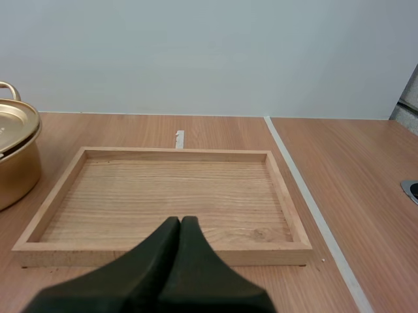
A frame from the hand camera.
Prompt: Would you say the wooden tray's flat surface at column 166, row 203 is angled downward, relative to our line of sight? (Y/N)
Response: N

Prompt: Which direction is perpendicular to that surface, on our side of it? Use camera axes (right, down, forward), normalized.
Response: x=0.05, y=-0.81, z=-0.59

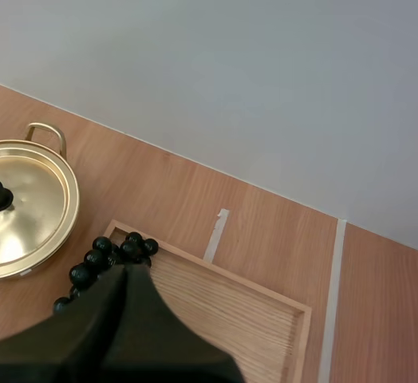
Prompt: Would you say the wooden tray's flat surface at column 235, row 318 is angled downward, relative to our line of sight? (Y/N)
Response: N

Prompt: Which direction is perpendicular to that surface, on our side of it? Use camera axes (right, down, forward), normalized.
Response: x=0.21, y=-0.49, z=-0.84

